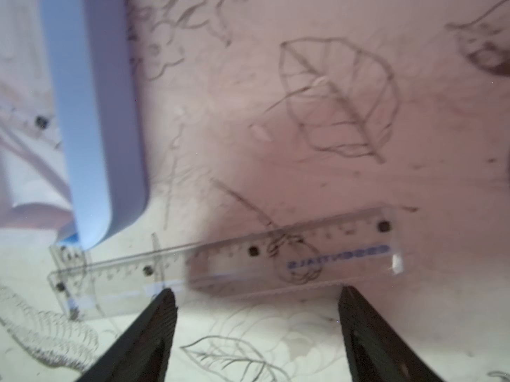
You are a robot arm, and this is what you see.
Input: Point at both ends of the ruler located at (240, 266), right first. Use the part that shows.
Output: (404, 240) and (45, 297)
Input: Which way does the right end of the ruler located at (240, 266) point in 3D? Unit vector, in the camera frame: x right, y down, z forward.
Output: [0.96, -0.20, -0.22]
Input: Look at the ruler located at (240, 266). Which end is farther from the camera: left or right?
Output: The left end
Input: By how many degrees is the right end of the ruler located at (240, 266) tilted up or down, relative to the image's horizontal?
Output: 9 deg up
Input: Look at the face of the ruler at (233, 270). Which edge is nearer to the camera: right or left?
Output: The right edge
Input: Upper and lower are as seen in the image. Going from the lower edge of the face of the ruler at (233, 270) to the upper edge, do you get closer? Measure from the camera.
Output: Yep
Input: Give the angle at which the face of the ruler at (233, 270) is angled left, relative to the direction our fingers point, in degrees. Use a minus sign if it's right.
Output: 8
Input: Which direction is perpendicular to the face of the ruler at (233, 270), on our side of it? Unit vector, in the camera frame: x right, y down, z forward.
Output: [-0.15, 0.33, -0.93]
